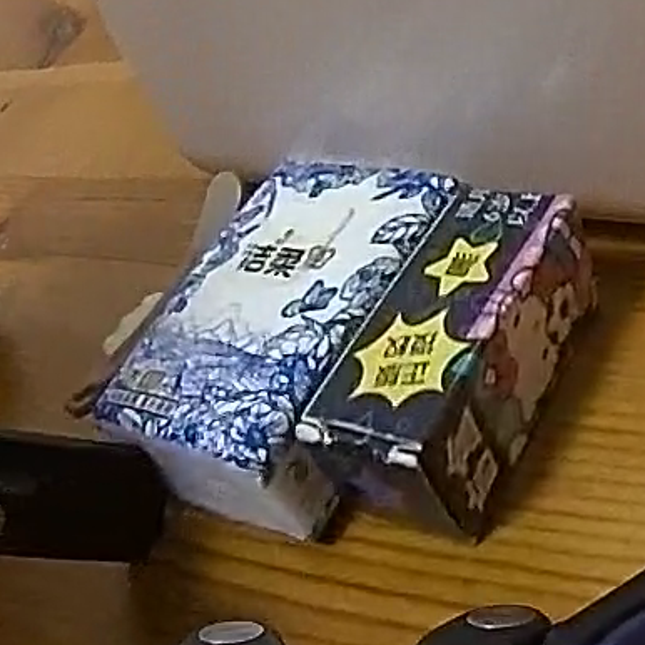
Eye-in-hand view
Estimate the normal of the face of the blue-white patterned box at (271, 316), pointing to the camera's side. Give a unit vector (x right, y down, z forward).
(-0.45, -0.67, -0.59)
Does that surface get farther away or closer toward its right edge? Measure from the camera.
Closer
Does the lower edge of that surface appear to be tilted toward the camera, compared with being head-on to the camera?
Yes
